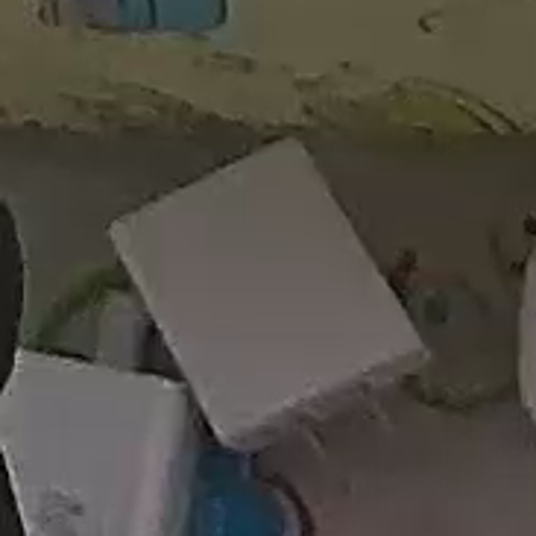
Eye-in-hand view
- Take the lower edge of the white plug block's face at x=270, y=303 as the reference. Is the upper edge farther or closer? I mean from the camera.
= farther
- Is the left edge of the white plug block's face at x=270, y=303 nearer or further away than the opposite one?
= further away
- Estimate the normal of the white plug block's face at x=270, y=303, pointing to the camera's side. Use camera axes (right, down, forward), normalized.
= [-0.22, -0.19, -0.96]
